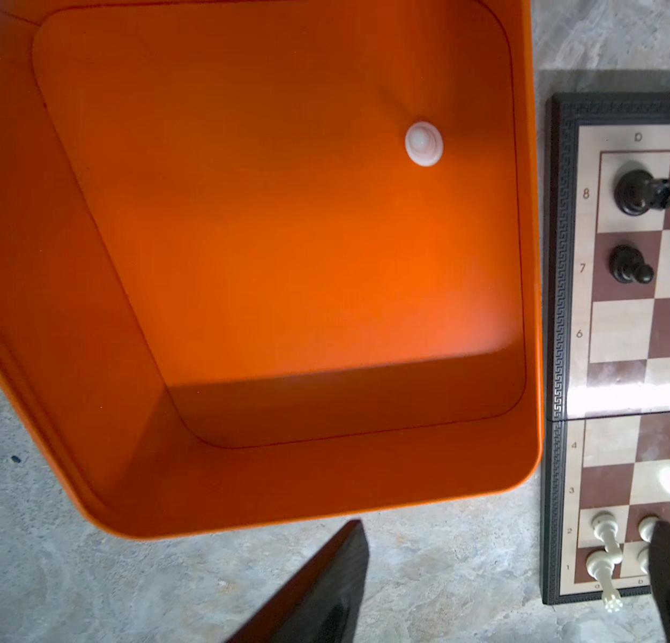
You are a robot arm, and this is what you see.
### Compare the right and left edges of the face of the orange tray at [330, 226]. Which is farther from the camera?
the left edge

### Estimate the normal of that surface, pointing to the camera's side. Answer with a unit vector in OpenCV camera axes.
(-0.31, 0.33, -0.89)

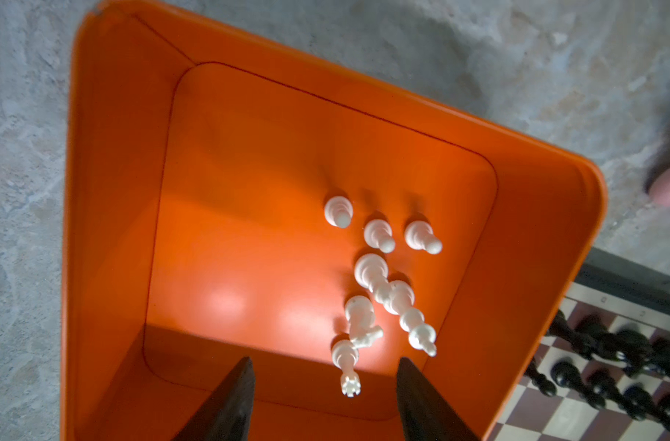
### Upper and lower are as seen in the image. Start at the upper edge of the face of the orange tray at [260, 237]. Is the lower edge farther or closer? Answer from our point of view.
farther

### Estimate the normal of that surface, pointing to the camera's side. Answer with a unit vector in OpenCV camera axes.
(0.08, 0.22, -0.97)

